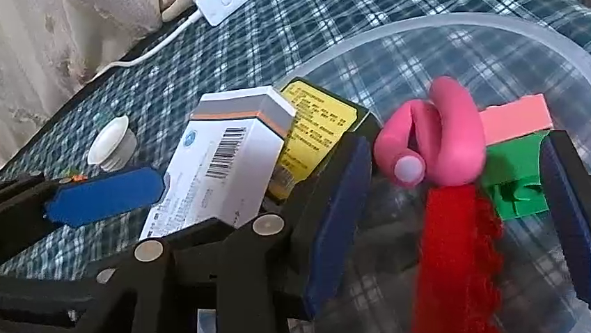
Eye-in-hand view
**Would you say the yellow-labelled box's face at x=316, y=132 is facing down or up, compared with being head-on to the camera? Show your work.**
Normal (right, down, forward): x=-0.48, y=-0.52, z=-0.70
Result: Up.

